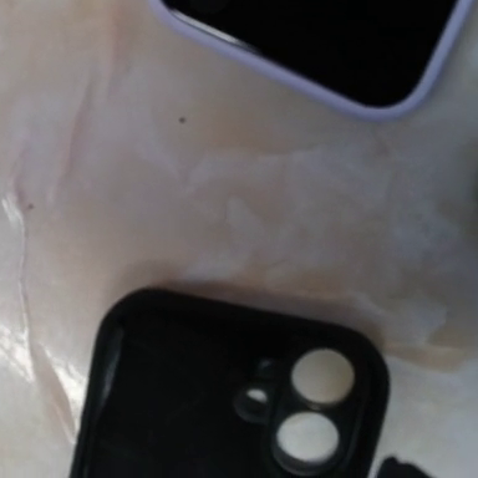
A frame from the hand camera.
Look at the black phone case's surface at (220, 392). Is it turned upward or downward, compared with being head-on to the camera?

Down

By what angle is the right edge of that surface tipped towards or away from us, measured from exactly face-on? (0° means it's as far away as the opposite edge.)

Away by 1°

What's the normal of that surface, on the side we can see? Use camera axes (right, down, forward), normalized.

[0.05, 0.15, -0.99]

